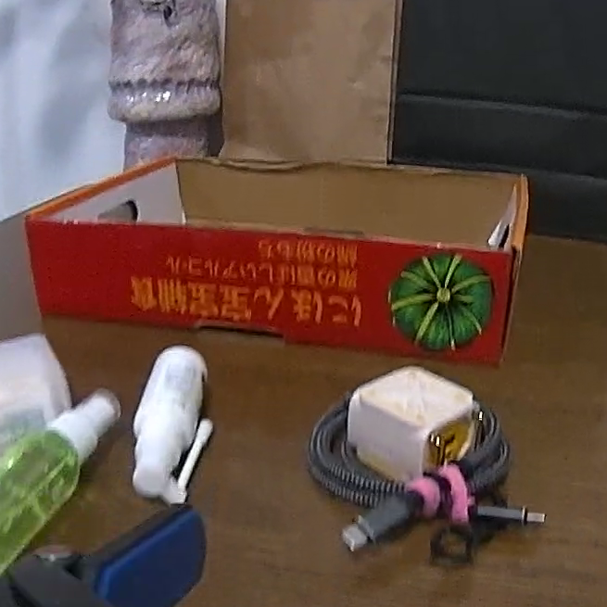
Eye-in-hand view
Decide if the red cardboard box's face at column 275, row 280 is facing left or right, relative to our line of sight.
left
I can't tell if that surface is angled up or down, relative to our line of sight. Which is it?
down
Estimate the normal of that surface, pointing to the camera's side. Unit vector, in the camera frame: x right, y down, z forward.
[-0.30, 0.40, -0.87]
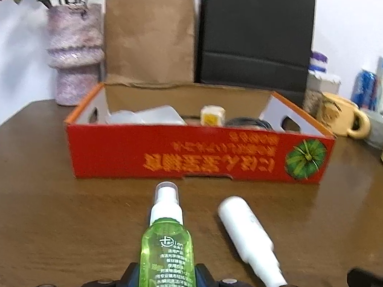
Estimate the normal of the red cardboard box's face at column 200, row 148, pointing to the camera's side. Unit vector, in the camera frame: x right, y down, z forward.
[0.11, 0.46, -0.88]
